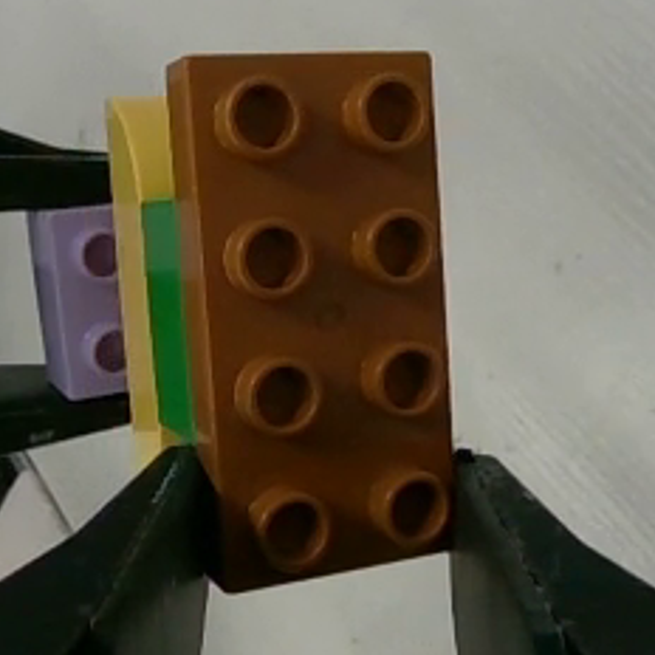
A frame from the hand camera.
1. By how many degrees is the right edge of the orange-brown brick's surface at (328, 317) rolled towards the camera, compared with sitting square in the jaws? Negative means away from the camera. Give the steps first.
Normal (right, down, forward): x=0.22, y=0.09, z=-0.97
Line between the fingertips: x=1.00, y=-0.01, z=-0.02
Result: -14
